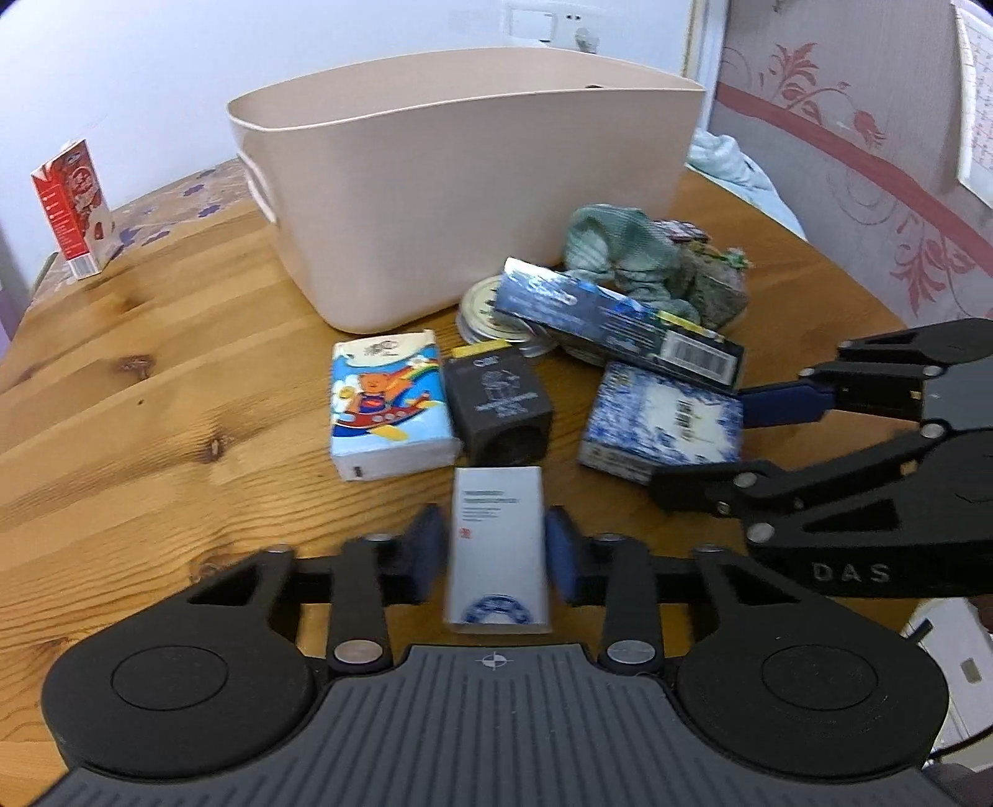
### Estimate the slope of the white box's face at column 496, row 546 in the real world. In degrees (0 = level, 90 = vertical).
4 deg

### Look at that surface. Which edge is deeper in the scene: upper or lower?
The upper edge

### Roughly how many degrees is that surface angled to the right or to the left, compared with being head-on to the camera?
To the left by 2 deg

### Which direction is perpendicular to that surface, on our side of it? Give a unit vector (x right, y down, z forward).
[-0.04, -0.62, -0.79]

